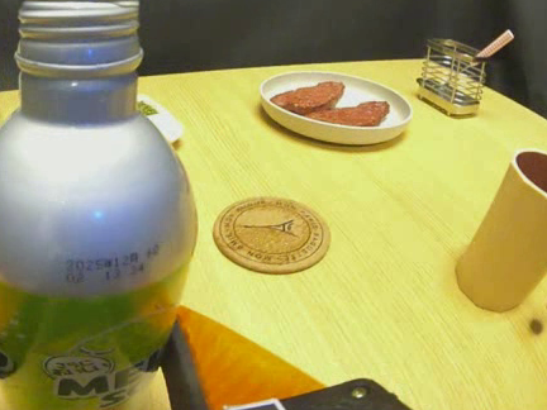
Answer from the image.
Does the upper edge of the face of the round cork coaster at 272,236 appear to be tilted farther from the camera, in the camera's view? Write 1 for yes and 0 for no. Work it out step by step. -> Normal (right, down, forward): (0.16, -0.76, -0.62)
Result: 1
